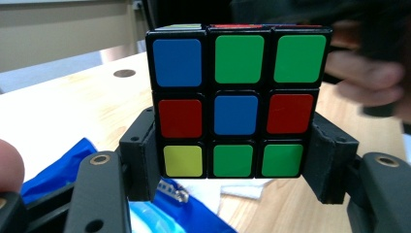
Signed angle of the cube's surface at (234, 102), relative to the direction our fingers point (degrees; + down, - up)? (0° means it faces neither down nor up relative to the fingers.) 4
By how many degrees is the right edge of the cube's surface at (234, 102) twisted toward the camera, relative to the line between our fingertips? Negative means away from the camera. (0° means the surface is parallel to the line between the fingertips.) 0
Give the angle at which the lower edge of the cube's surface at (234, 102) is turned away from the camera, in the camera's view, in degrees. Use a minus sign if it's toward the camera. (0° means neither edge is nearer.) 19
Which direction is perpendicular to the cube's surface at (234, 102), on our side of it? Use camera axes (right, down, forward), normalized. x=0.00, y=0.39, z=-0.92
